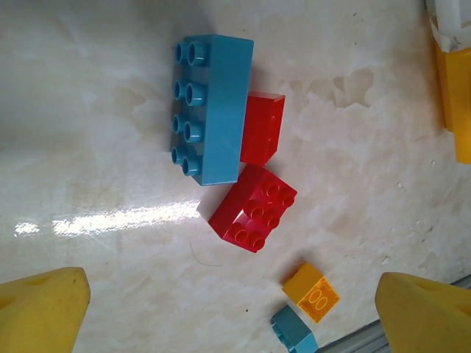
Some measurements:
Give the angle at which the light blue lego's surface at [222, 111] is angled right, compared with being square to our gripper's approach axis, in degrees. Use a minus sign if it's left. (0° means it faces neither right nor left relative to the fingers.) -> 27
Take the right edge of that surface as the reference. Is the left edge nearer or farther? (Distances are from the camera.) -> nearer
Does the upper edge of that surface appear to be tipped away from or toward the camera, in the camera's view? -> toward
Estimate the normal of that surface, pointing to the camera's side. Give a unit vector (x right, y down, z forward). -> x=0.46, y=0.36, z=-0.81
